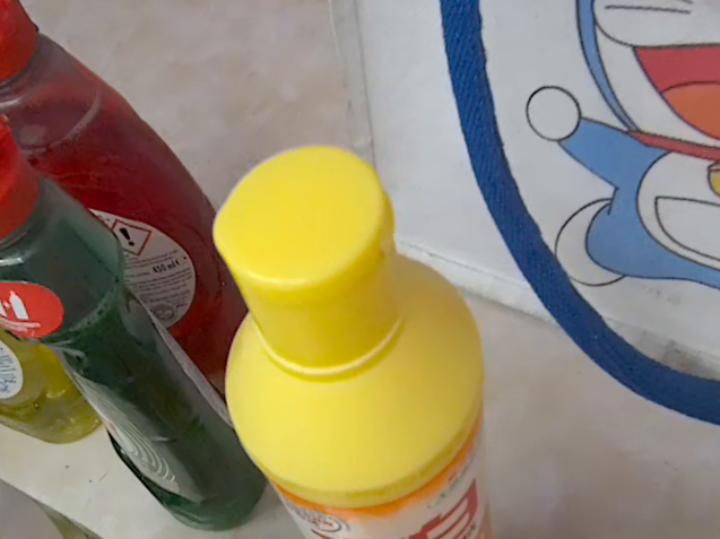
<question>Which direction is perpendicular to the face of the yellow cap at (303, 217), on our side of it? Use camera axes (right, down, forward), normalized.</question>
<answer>[-0.17, -0.58, -0.80]</answer>
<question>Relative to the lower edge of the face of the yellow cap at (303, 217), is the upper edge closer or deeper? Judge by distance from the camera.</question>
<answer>Deeper.</answer>
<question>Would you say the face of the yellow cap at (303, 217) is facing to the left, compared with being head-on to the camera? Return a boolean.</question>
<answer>True</answer>
